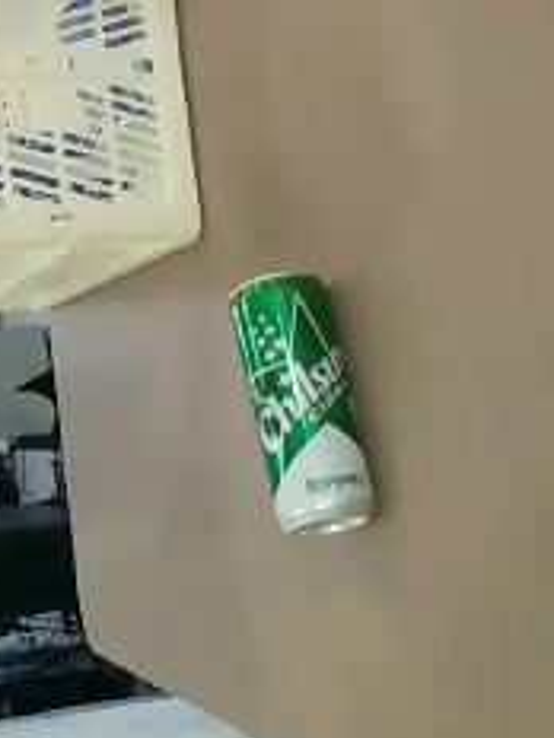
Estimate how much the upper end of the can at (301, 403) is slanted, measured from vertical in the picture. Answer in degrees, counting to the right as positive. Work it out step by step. Ends: upper (272, 273); lower (329, 534)
Result: -12
